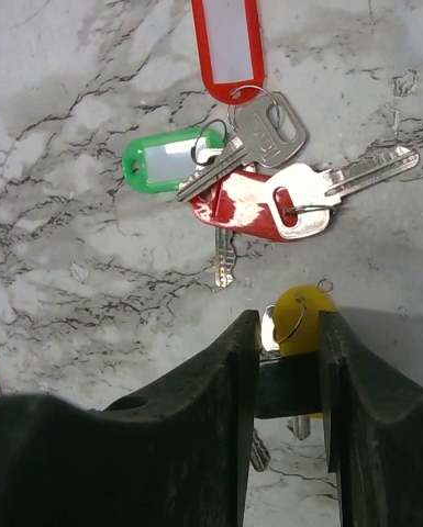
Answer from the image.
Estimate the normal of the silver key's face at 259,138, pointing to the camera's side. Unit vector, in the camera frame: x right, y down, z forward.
[-0.42, 0.00, -0.91]

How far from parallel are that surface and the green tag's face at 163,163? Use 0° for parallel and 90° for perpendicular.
13°

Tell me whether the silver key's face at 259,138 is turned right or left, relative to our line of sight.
left

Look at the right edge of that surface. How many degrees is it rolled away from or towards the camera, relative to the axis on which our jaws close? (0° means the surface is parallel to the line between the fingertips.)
13° towards

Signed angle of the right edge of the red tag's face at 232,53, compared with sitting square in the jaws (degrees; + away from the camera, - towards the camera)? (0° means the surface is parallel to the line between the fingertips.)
-7

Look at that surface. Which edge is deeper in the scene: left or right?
left

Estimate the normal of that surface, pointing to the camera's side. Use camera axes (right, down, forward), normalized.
[-0.32, 0.09, -0.94]

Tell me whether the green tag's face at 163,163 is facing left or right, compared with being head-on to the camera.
left

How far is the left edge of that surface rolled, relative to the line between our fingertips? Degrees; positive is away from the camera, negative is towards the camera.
23

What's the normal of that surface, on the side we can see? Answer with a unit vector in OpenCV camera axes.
[-0.57, 0.11, -0.81]

